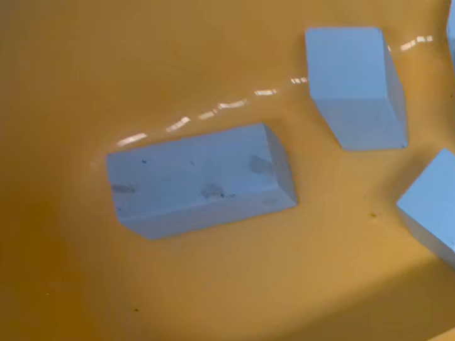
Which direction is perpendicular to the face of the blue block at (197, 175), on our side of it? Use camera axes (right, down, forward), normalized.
x=-0.49, y=-0.45, z=-0.75
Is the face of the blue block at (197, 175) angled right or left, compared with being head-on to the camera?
Left
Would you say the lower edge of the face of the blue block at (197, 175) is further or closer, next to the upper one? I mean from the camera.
Closer
